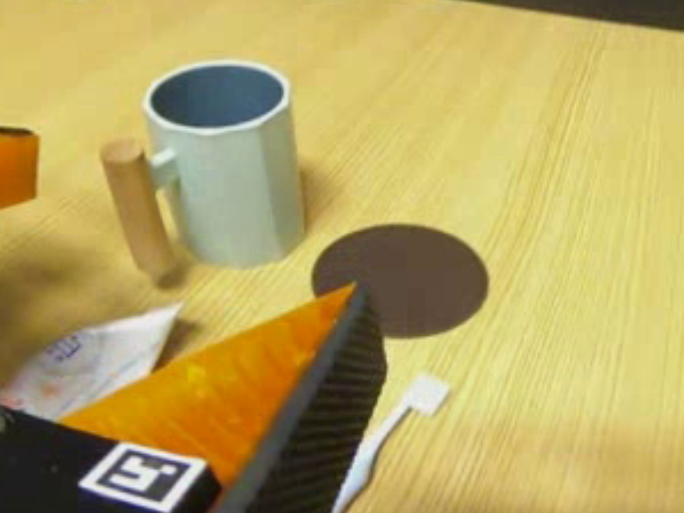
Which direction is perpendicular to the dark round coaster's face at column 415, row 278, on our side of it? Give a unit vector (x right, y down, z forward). x=-0.08, y=-0.71, z=-0.70
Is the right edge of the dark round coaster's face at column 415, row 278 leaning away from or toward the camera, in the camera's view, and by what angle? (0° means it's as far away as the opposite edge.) 2° toward the camera.
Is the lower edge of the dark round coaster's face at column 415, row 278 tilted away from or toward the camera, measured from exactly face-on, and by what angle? 44° toward the camera.
